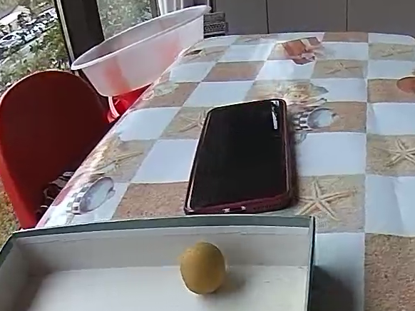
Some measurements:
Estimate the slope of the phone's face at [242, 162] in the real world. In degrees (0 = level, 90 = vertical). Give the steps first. Normal (right, down, forward): [-0.22, -0.84, -0.50]
Up: [-0.21, -0.85, -0.49]
Result: 1 degree
